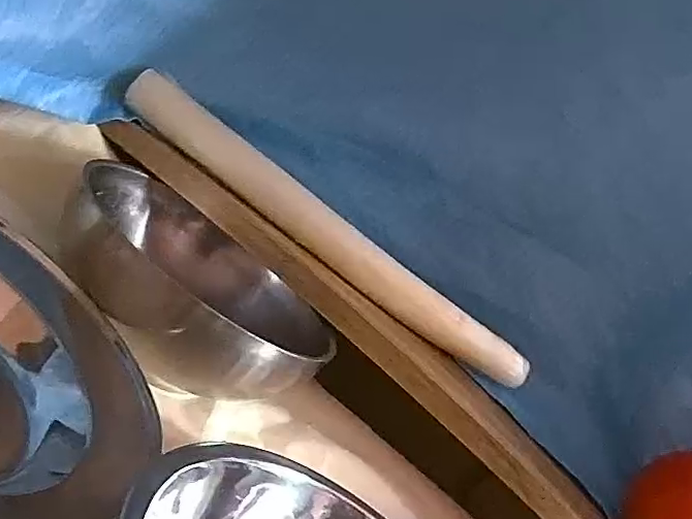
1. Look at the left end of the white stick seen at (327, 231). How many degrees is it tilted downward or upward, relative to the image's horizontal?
Up by 38 deg
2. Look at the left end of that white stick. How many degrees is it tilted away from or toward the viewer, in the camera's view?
Toward by 9 deg
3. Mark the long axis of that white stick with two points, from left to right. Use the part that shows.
(129, 87) and (516, 390)
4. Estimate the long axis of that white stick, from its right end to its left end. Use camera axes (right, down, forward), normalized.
x=-0.77, y=-0.61, z=-0.18
